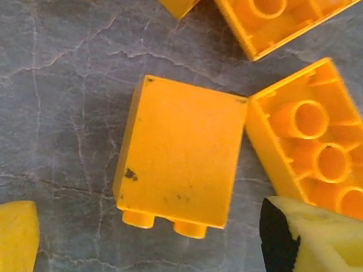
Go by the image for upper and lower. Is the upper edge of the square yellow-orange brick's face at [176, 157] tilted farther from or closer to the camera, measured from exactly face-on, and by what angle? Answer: closer to the camera by 5 degrees
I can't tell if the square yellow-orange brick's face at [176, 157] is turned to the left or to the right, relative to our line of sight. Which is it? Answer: to the right
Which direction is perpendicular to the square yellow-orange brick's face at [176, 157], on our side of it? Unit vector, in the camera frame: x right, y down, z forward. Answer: [0.25, 0.02, -0.97]
